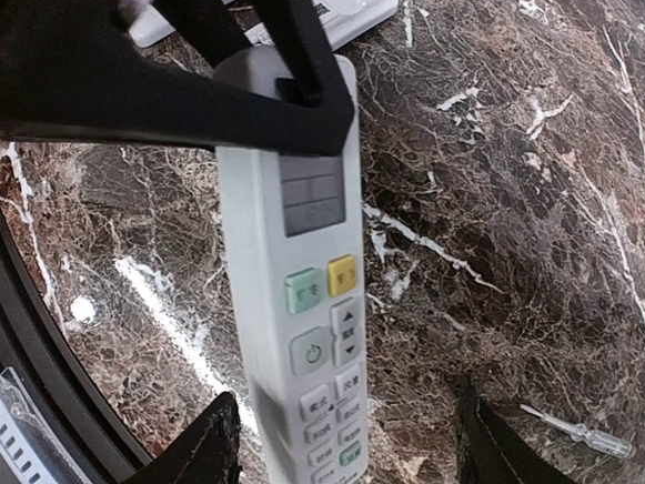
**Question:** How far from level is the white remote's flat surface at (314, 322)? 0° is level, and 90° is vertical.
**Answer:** 43 degrees

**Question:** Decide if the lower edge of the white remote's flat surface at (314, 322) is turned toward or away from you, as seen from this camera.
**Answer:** away

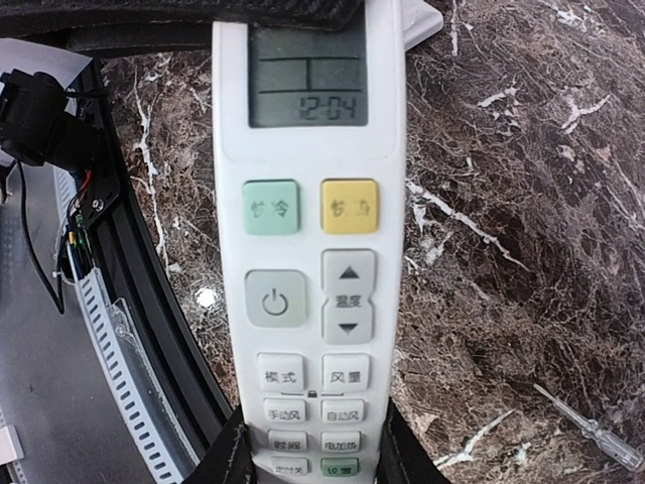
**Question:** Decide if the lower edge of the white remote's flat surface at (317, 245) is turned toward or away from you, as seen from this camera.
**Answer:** away

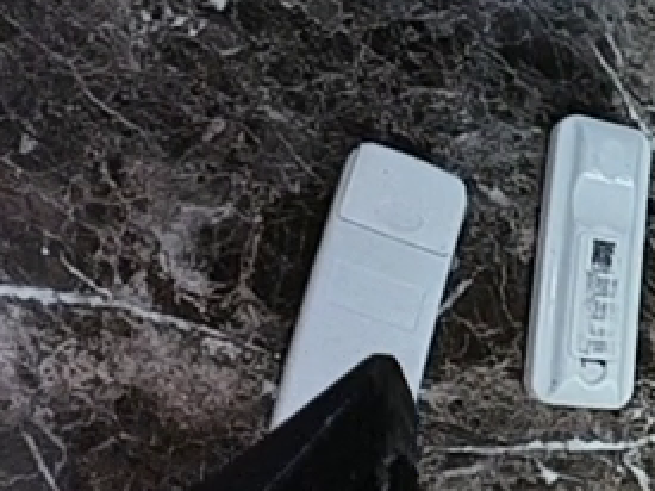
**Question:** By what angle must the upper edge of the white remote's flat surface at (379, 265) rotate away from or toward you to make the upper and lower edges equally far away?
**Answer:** turn it 2 degrees toward me

